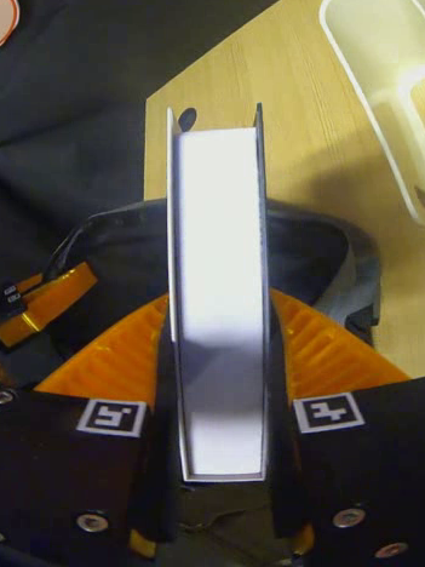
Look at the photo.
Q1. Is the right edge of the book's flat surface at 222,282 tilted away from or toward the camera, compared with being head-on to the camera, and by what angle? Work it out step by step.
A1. Normal (right, down, forward): (-0.11, 0.15, -0.98)
Result: 5° toward the camera

